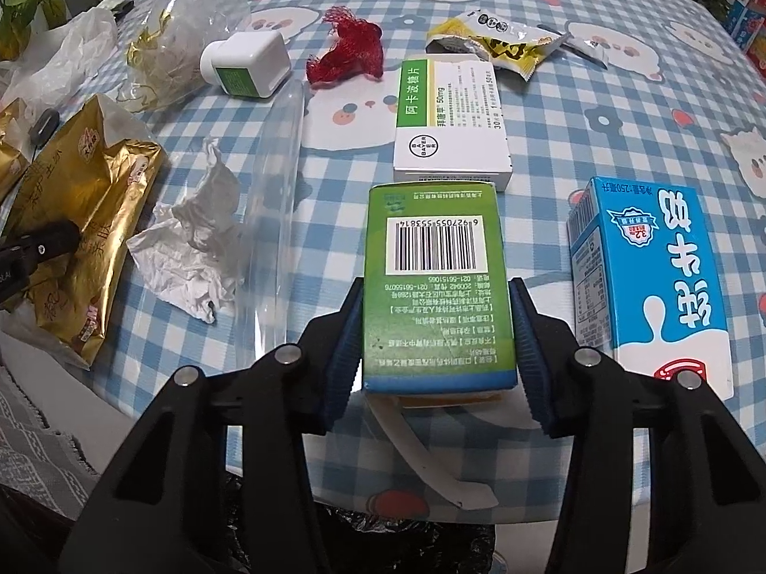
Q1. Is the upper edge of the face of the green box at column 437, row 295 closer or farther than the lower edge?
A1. Farther.

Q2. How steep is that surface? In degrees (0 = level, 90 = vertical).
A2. 0 deg.

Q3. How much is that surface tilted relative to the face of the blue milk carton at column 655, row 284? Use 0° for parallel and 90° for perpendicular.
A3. 1 deg.

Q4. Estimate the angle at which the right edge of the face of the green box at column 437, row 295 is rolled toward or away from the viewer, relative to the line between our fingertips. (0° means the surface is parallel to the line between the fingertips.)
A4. 2 deg away from the viewer.

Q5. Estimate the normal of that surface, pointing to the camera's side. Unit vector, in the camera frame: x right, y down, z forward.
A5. [-0.12, -0.31, -0.95]

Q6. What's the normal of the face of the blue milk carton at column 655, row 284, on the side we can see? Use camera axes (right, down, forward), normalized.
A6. [-0.11, -0.28, -0.95]

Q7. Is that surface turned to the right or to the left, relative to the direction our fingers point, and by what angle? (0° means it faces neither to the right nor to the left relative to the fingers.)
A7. 4 deg to the right.

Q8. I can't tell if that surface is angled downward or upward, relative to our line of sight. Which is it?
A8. Upward.

